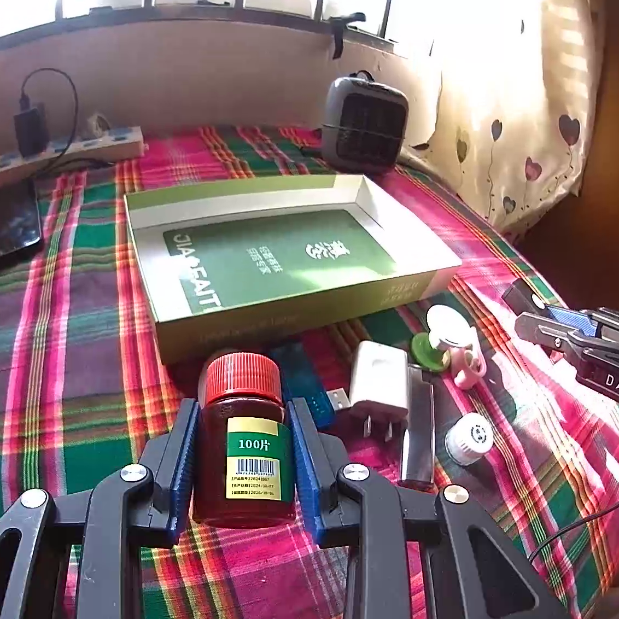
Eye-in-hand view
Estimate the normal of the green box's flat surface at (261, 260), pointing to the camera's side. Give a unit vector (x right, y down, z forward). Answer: [0.23, -0.68, -0.69]
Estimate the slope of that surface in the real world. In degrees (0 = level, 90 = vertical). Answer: 0°.
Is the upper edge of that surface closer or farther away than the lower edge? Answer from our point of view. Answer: Farther away.
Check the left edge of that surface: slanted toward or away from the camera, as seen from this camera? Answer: Toward the camera.
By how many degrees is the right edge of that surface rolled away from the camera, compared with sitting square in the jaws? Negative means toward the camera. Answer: 4
